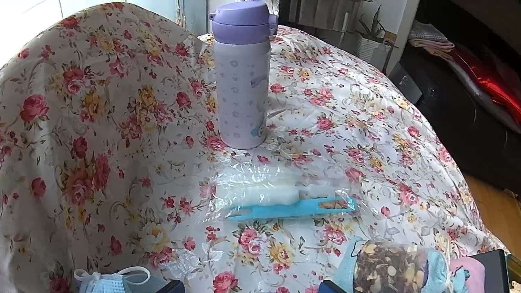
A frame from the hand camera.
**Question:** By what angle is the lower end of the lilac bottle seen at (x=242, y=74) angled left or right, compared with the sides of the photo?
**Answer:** Right by 2°.

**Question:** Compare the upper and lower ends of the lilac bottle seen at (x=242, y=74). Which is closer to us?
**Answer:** The upper end.

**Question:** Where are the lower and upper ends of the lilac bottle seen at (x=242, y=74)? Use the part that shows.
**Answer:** (x=244, y=150) and (x=240, y=0)

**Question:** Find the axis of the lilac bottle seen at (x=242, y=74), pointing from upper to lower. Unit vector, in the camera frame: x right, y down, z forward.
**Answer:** x=-0.02, y=0.76, z=0.65

